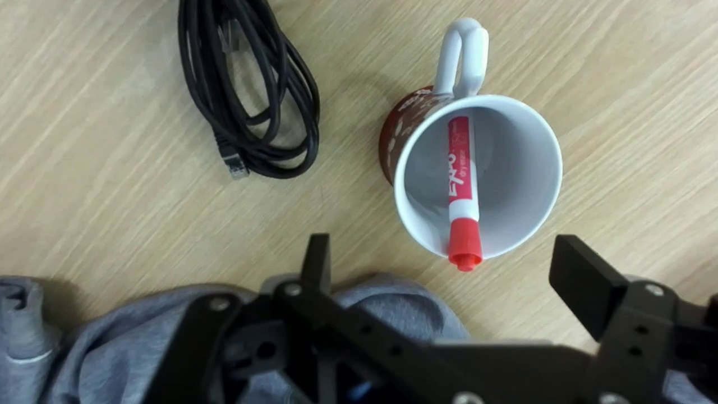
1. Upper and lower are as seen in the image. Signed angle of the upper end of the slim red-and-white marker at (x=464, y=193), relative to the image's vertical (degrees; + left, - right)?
1
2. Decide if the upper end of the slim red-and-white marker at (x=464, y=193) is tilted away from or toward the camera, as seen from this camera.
Away from the camera.
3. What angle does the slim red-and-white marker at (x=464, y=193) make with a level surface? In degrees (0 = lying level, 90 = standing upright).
39 deg.
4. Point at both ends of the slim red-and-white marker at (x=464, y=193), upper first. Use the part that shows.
(x=462, y=116) and (x=465, y=271)
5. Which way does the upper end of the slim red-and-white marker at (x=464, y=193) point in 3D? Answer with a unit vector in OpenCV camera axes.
x=0.07, y=-0.94, z=0.34
